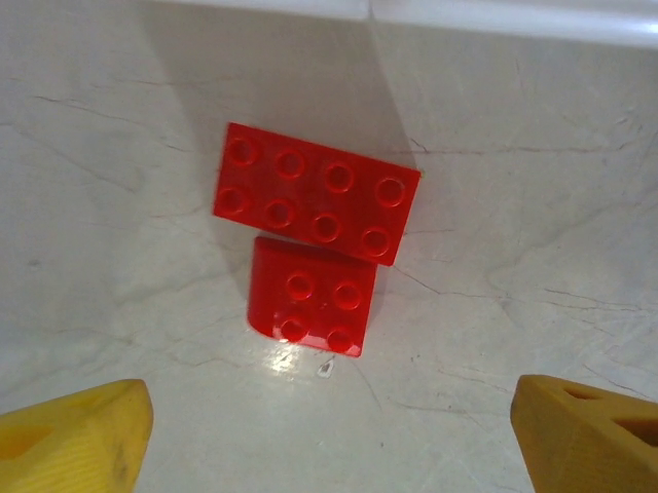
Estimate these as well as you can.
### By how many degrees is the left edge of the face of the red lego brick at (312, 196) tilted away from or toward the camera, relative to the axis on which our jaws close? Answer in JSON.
{"direction": "away", "degrees": 11}

